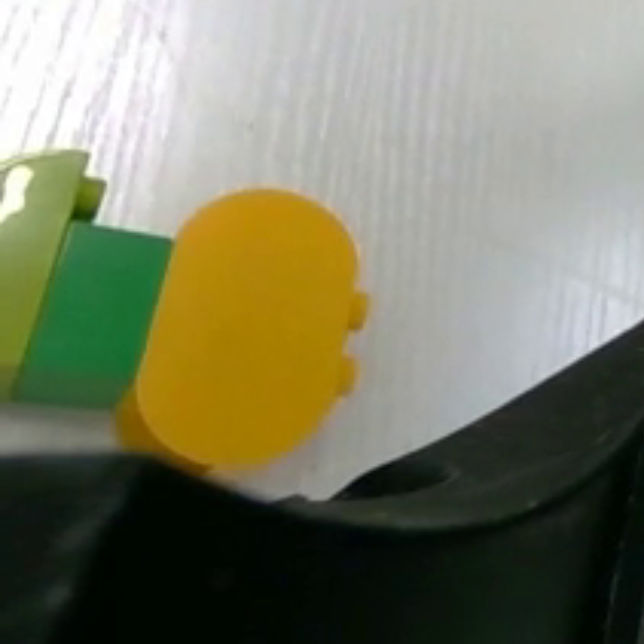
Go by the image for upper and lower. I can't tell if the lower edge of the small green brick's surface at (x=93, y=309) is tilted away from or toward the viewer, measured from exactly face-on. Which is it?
toward

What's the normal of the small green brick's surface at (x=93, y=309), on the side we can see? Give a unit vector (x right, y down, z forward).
x=0.22, y=-0.25, z=-0.94

